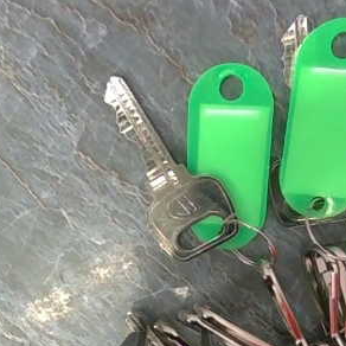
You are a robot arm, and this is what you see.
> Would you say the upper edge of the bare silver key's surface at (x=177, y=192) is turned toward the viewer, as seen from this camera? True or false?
true
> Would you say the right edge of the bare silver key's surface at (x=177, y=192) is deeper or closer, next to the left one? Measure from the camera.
closer
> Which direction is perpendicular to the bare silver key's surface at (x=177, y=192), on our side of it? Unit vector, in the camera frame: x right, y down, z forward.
x=-0.18, y=0.19, z=-0.97
